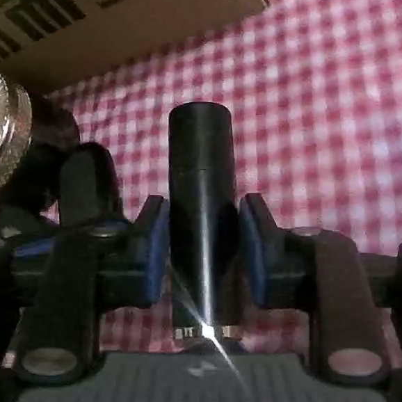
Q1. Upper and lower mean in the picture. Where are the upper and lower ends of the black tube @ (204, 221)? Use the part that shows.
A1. (198, 102) and (209, 339)

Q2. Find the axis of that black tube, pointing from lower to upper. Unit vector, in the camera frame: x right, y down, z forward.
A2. x=-0.04, y=-0.90, z=0.43

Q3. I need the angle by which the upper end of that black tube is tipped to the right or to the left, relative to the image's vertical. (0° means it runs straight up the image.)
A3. Left by 3°

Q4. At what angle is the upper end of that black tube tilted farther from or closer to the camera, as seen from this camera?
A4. Farther by 24°

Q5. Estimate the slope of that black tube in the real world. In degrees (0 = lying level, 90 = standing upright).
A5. 7°

